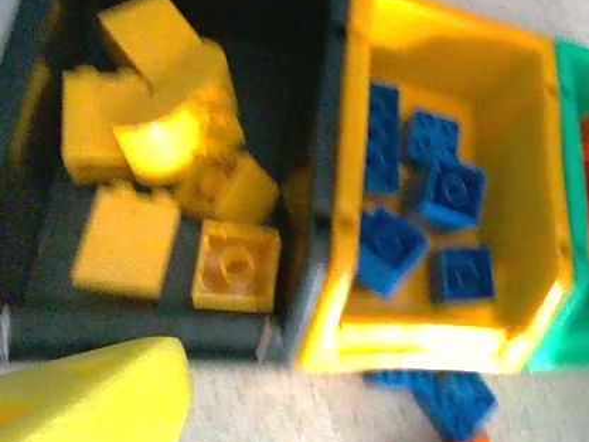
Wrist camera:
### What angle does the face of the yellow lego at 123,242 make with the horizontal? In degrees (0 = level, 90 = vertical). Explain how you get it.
Normal (right, down, forward): (0.23, -0.21, -0.95)
Up: (0.22, -0.21, -0.95)
Result: 1°

